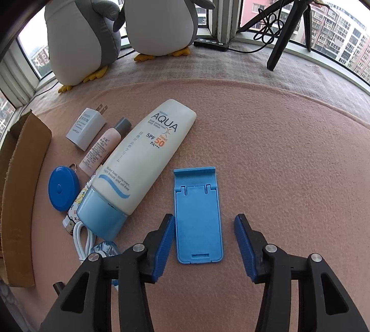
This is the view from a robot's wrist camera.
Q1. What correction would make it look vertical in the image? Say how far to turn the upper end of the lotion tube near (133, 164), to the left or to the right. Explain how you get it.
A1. Ends: upper (184, 103); lower (92, 232)
Result: Turn it 35° to the left

